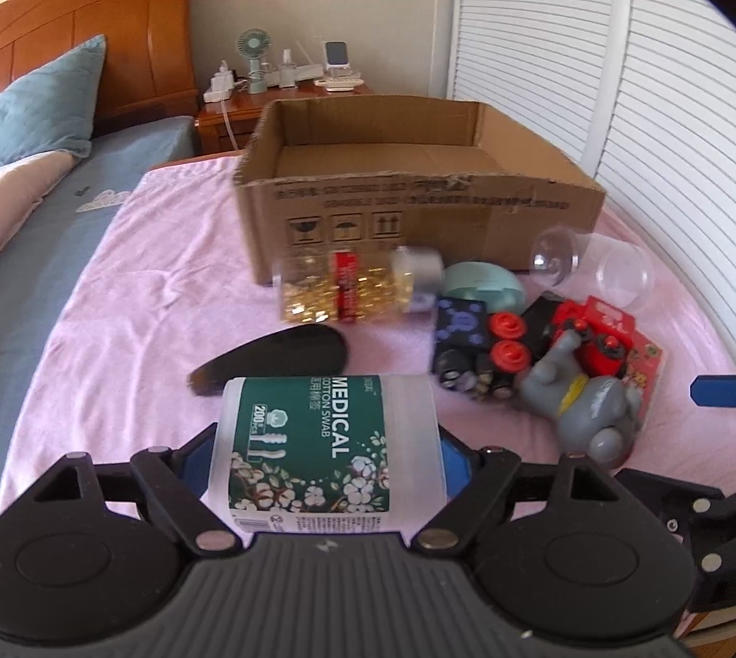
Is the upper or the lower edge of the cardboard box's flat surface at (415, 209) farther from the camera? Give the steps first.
Normal (right, down, forward): [0.14, 0.73, -0.67]
Result: the lower edge
